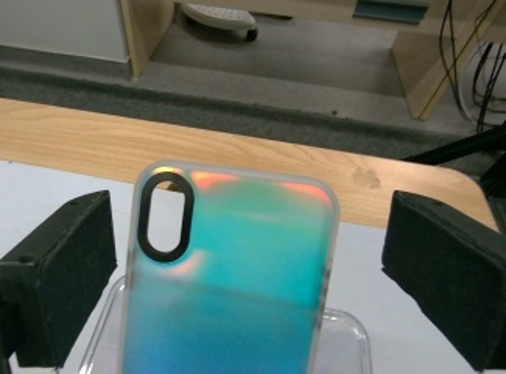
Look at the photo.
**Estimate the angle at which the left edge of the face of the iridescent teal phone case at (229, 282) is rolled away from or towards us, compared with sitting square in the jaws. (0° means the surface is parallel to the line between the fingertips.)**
away from us by 4°

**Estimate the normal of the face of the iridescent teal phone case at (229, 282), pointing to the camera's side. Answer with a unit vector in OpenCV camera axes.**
[0.04, 0.05, -1.00]

